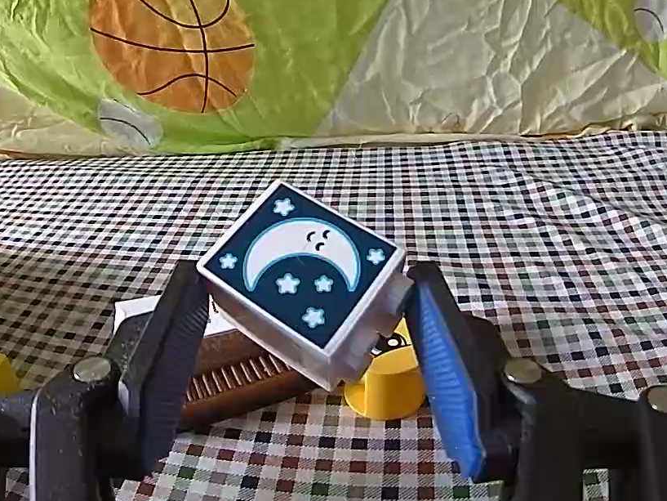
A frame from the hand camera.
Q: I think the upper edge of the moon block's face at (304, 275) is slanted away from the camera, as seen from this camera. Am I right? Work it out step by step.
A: Normal (right, down, forward): x=0.00, y=-0.49, z=-0.87
Result: Yes.
